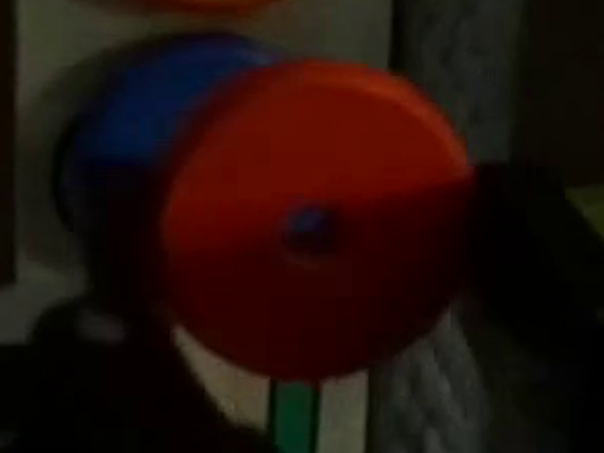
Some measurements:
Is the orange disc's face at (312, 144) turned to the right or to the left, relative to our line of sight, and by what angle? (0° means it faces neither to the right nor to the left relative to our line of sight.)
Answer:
Right by 13°
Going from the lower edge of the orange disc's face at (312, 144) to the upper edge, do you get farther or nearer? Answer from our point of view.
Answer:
Nearer
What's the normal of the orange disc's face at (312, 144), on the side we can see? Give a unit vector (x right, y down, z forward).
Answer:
[0.21, 0.34, -0.92]
